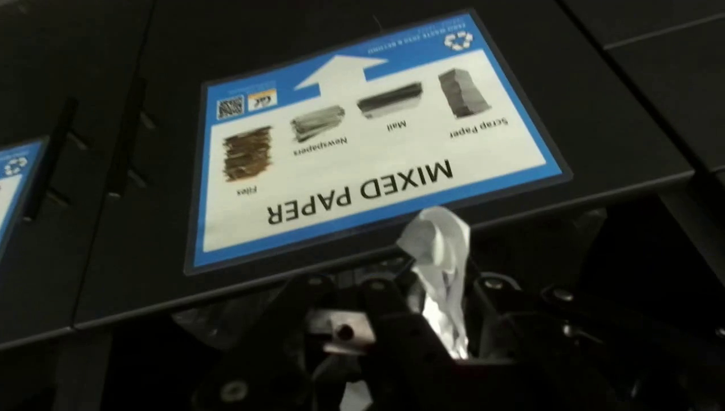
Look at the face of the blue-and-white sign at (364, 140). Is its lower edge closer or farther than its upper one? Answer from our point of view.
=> Closer.
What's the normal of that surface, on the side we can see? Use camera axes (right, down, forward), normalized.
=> x=-0.20, y=-0.55, z=-0.81
